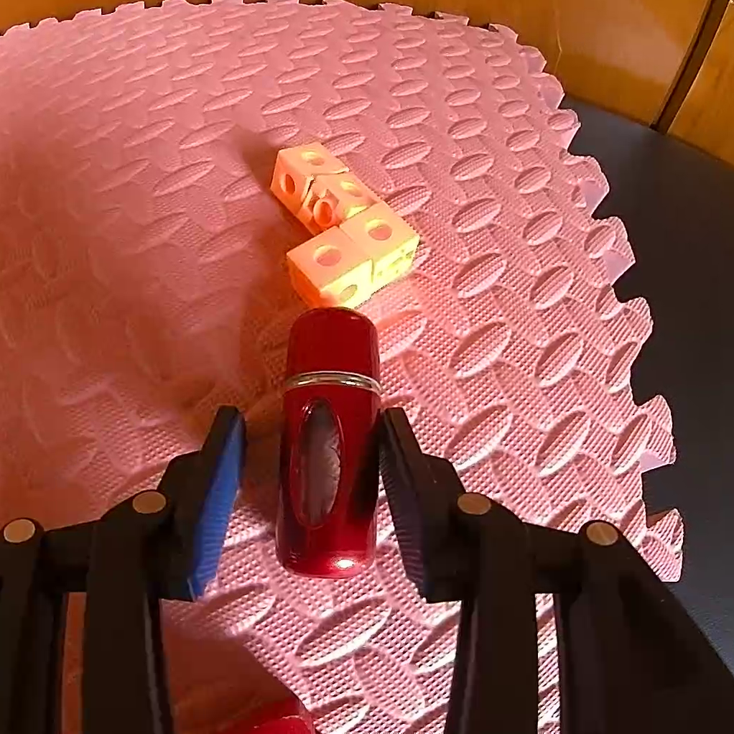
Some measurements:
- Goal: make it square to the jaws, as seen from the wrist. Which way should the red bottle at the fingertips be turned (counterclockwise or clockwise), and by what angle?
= turn it counterclockwise by 3°
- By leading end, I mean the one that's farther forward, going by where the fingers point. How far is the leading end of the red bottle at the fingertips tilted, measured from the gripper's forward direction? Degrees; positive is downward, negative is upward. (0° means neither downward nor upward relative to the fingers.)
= -51
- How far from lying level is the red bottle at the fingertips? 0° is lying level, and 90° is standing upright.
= 7°
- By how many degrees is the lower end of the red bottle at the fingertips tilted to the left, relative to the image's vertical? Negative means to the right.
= 2
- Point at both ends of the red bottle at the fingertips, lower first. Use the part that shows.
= 325,577 and 334,308
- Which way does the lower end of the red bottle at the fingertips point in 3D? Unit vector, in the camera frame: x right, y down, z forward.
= [0.00, 0.96, -0.27]
